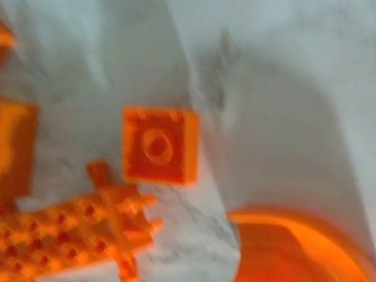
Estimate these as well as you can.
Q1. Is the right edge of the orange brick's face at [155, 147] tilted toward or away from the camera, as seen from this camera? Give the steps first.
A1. Normal (right, down, forward): x=-0.53, y=-0.02, z=-0.85
Result: toward the camera

